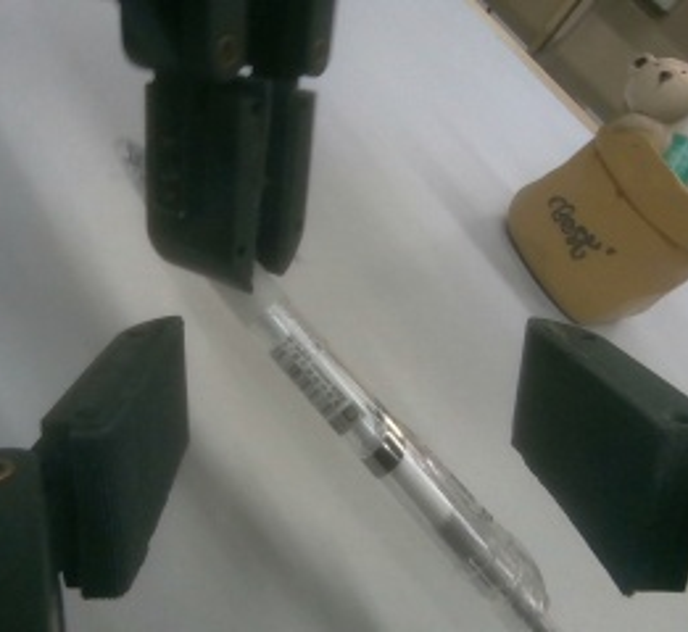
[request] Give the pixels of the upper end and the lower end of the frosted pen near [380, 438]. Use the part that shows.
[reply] [233, 281] and [556, 626]
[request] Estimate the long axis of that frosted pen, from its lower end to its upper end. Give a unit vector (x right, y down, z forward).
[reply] (-0.69, -0.72, 0.04)
